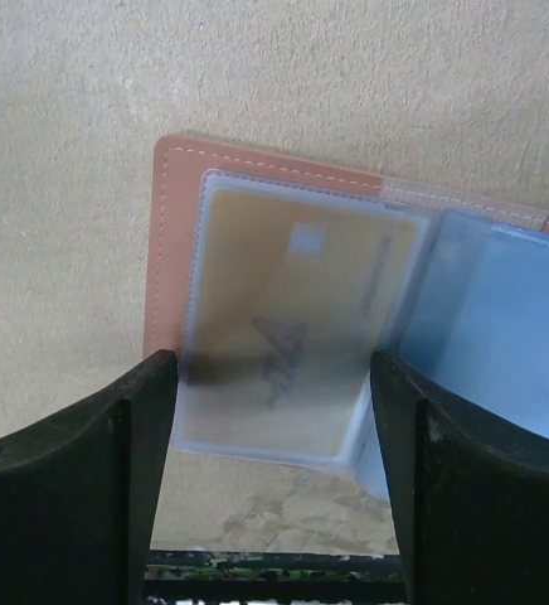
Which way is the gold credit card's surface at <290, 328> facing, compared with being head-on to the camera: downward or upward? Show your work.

Normal (right, down, forward): x=-0.13, y=0.43, z=-0.89
Result: downward

